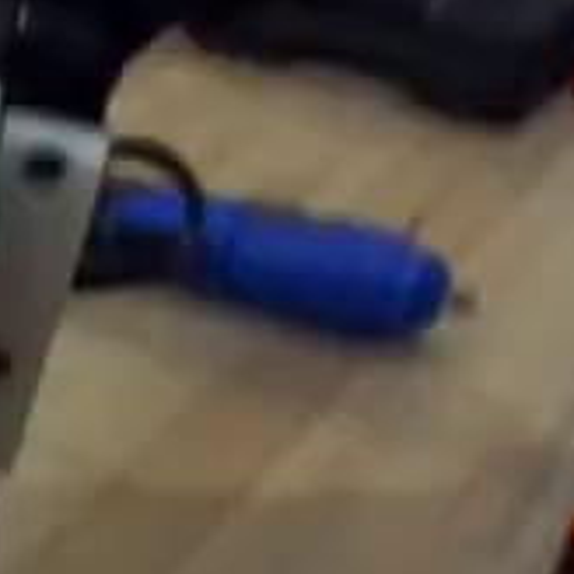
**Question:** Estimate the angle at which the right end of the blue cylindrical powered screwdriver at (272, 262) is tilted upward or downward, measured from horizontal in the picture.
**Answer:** 13° downward.

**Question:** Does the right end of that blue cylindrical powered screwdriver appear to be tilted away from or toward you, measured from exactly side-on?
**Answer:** Toward me.

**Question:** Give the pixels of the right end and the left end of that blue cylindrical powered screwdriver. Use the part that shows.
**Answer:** (458, 305) and (95, 221)

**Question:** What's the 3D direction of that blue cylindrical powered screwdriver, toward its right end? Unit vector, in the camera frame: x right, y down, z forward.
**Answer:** [0.95, 0.25, -0.20]

